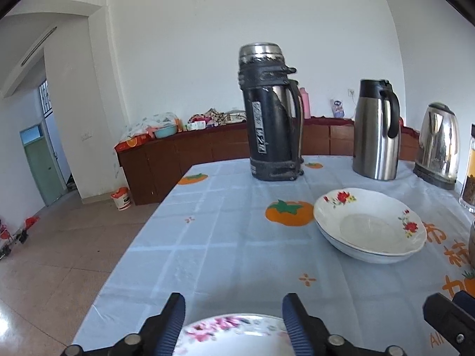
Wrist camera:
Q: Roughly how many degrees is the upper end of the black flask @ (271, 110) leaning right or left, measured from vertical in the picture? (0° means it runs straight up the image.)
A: Left by 8°
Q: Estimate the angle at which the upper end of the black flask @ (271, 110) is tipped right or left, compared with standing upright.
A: Left by 1°
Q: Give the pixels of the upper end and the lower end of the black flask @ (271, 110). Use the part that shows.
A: (259, 42) and (279, 181)
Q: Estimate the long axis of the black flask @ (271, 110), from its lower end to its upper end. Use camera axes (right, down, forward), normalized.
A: x=-0.16, y=-0.93, z=-0.33
